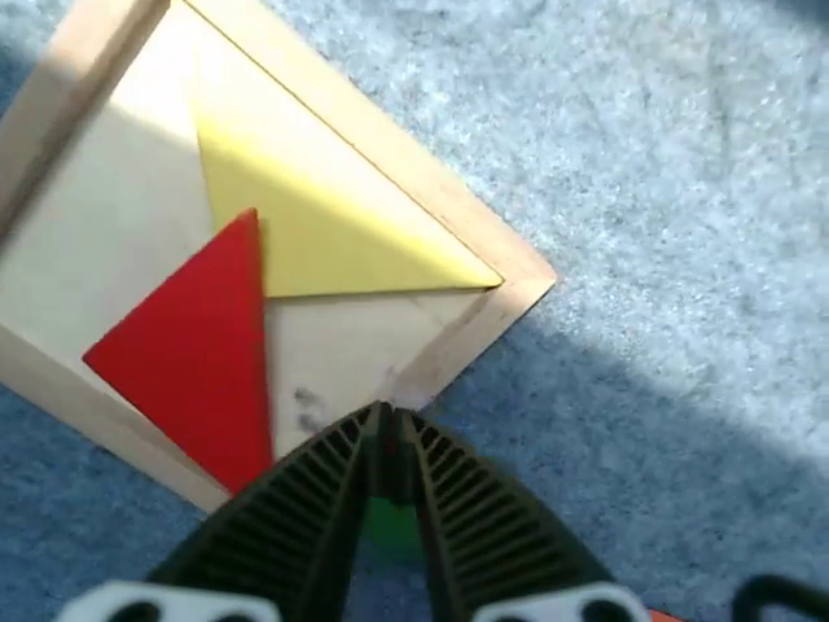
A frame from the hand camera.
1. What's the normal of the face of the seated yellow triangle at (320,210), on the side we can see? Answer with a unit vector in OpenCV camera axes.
[-0.05, 0.27, -0.96]
